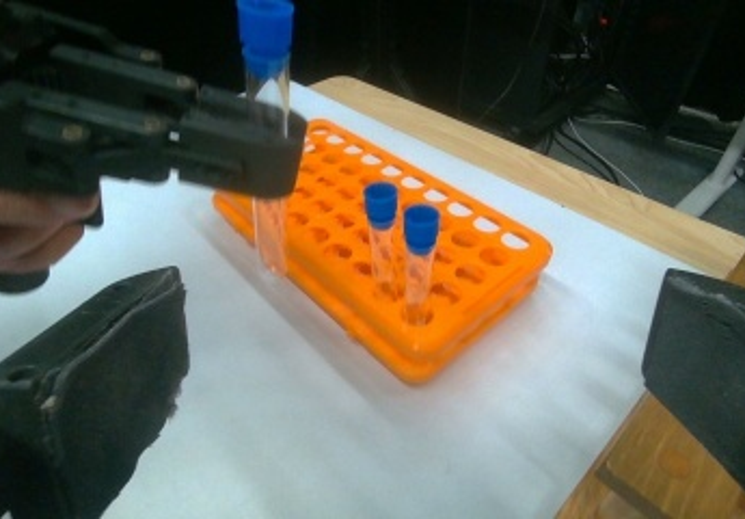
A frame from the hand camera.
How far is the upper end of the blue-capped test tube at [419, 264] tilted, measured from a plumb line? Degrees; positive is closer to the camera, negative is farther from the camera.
4
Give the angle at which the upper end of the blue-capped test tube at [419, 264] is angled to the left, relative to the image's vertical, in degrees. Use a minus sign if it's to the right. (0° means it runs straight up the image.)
-3
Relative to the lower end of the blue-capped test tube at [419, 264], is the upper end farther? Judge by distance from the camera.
no
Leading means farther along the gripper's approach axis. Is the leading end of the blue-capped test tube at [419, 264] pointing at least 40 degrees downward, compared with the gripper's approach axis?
yes
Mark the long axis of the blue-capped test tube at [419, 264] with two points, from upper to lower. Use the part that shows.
[422, 204] and [416, 325]
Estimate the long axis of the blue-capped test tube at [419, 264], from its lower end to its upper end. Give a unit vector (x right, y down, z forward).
[-0.04, -0.69, -0.72]
